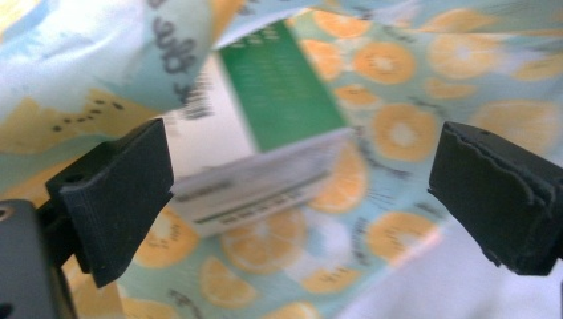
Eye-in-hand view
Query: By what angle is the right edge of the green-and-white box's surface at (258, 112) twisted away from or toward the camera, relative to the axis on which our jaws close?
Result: Away by 3 degrees
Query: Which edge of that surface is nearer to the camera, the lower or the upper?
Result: Lower
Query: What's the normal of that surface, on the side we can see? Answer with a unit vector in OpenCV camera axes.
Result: x=0.06, y=-0.43, z=-0.90
